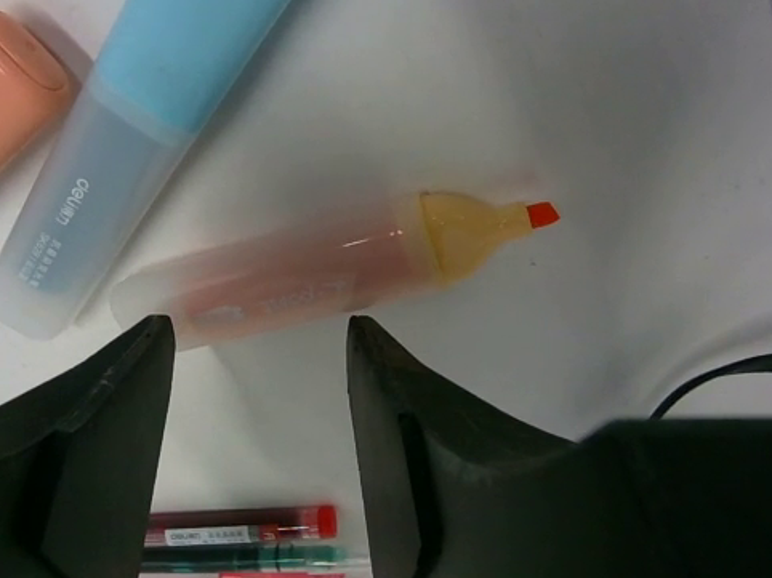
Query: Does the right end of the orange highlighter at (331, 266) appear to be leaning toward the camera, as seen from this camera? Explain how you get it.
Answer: Ends: right (557, 209); left (115, 321)
Axis, left to right (right, down, forward): (0.96, -0.23, -0.17)
Result: yes
